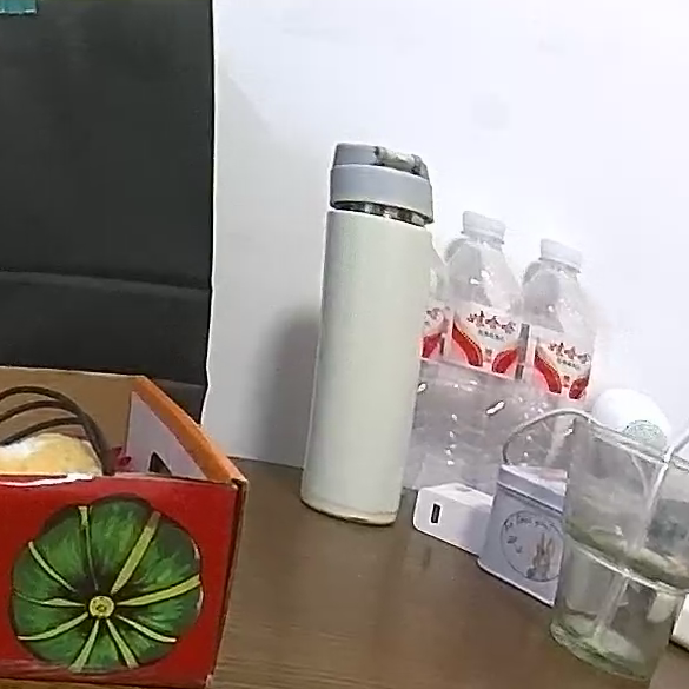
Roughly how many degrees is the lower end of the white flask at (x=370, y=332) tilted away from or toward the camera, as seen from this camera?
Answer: 0 degrees.
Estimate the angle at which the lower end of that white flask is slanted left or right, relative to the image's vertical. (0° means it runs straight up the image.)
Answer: 7 degrees left.
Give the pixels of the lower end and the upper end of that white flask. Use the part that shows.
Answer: (x=341, y=520) and (x=385, y=146)
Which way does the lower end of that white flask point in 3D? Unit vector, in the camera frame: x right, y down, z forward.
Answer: [-0.18, 0.98, 0.02]
